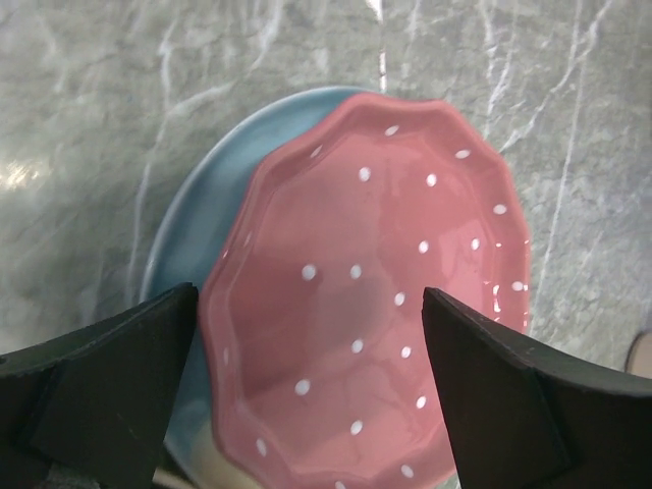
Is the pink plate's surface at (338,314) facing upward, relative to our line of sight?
No
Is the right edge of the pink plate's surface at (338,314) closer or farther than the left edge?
Farther
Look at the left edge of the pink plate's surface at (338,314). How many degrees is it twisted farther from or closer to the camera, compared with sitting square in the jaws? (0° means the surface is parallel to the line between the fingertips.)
Closer to the camera by 34°
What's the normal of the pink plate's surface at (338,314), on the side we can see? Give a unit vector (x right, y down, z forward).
(0.55, 0.08, -0.83)
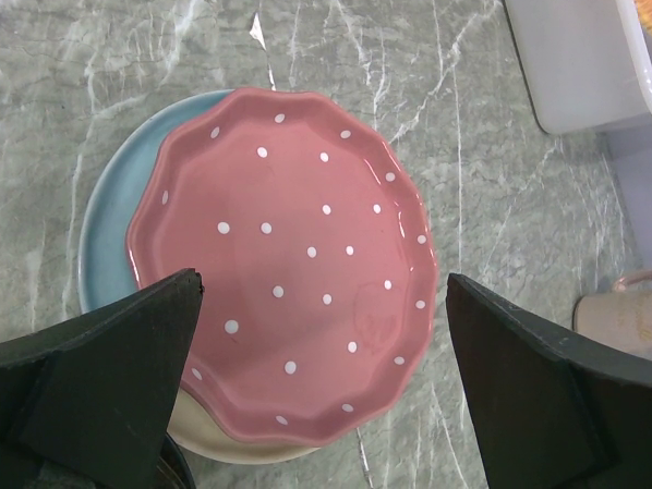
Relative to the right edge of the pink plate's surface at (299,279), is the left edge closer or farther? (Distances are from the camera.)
Closer
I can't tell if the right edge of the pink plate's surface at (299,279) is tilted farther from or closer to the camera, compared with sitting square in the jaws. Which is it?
Farther from the camera
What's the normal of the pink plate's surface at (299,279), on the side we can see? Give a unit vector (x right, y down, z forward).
(0.58, -0.16, -0.80)
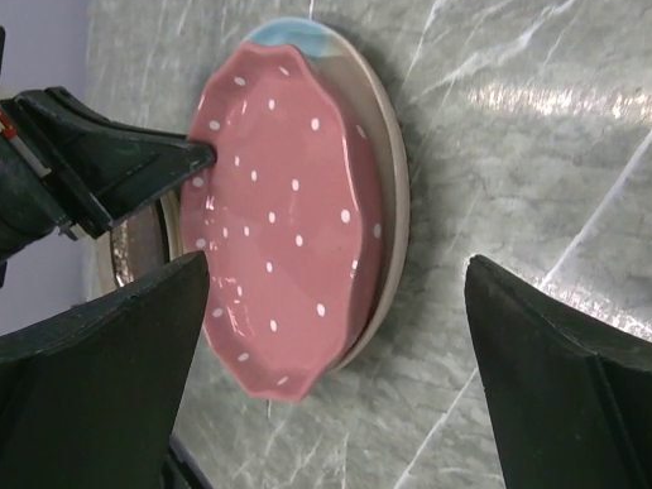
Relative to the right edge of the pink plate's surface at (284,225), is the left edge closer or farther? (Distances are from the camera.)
Farther
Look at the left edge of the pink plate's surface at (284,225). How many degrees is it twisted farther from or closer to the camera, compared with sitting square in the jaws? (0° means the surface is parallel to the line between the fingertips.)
Farther from the camera by 48°
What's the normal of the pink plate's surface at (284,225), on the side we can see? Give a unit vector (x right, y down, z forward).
(-0.78, 0.09, -0.61)
